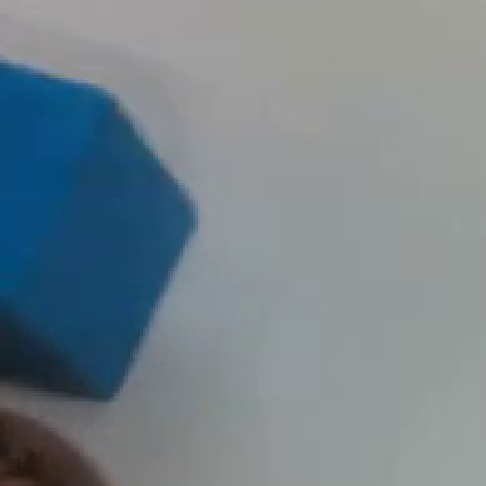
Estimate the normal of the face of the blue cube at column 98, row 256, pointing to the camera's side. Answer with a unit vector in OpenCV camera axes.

[0.88, 0.20, -0.43]

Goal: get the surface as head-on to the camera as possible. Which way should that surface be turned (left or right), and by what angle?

turn it 60 degrees left

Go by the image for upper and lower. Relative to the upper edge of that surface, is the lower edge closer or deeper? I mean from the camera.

deeper

